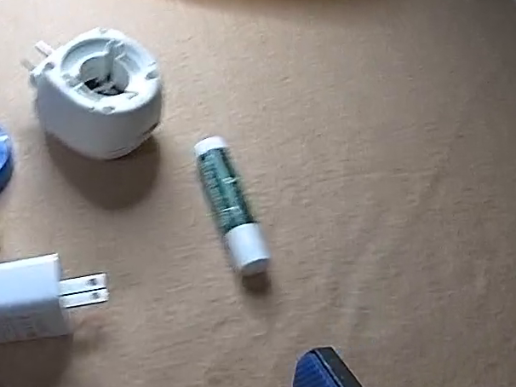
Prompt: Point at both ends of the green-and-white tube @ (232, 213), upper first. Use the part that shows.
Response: (202, 139) and (260, 286)

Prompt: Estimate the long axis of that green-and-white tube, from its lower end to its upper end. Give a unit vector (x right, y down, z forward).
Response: [-0.35, -0.80, 0.48]

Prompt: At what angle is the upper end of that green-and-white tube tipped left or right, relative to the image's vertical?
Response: Left by 21 degrees.

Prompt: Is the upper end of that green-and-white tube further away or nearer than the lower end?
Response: Further away.

